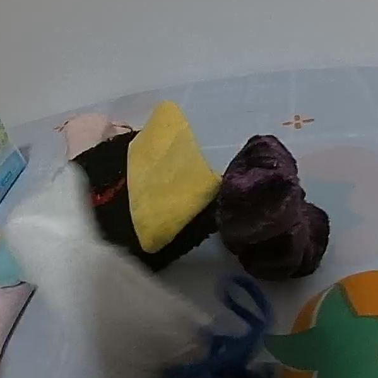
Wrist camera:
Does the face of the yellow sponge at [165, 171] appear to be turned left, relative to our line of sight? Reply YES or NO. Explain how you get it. Normal (right, down, forward): x=-0.39, y=-0.56, z=-0.73
Result: YES
